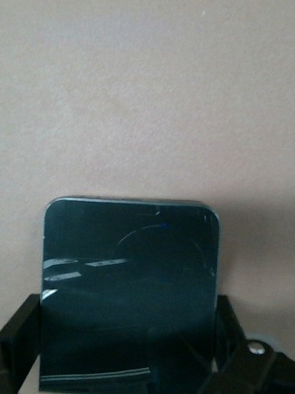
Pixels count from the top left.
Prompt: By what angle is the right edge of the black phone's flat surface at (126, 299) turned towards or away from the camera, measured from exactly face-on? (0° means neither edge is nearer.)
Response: 8 degrees towards the camera

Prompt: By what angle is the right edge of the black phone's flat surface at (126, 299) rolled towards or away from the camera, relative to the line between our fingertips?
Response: 3 degrees towards the camera

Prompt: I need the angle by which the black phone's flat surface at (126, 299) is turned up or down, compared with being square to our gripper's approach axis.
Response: 6 degrees up

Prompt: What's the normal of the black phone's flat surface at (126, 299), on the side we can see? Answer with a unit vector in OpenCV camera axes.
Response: x=-0.07, y=0.04, z=-1.00

